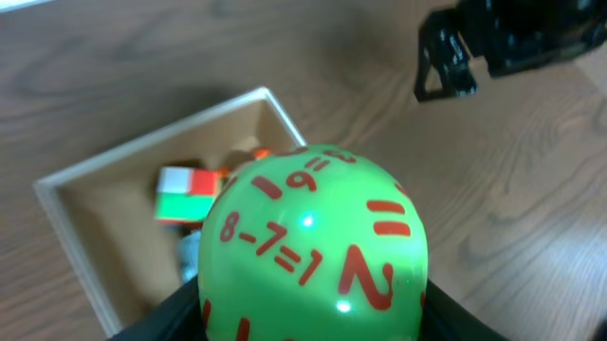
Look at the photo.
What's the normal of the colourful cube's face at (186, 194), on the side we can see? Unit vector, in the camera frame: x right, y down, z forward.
(0.24, -0.28, -0.93)
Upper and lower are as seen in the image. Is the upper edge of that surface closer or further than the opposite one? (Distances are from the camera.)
further
